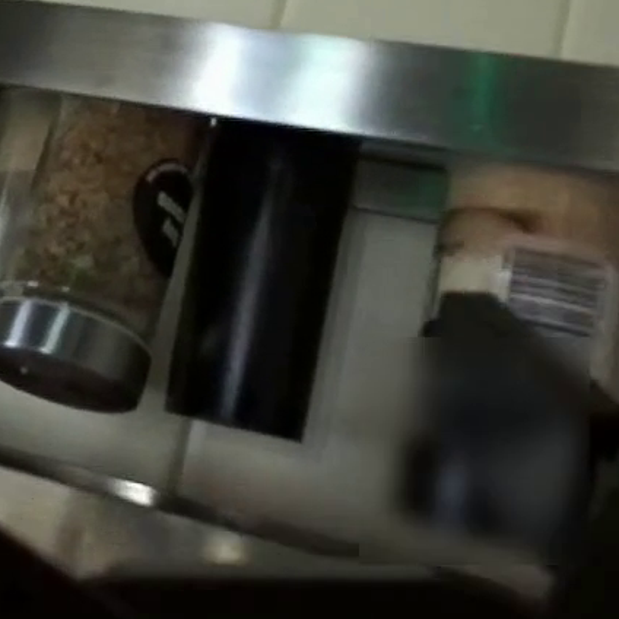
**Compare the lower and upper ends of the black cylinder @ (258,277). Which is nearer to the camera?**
the lower end

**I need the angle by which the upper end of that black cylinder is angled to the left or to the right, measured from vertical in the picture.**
9° to the right

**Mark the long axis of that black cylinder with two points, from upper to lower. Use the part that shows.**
(281,127) and (234,428)

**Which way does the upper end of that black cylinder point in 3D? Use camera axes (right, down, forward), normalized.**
x=0.15, y=-0.98, z=0.12

